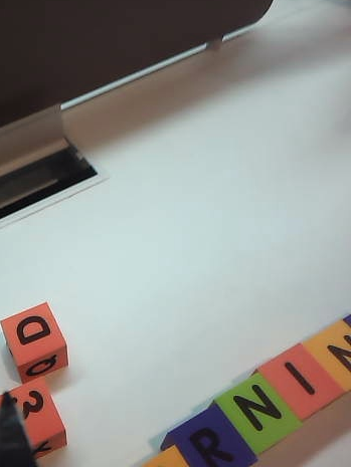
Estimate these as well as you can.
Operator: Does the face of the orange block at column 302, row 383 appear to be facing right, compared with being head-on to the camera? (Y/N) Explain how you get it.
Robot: Normal (right, down, forward): [0.16, -0.59, -0.79]
Result: Y
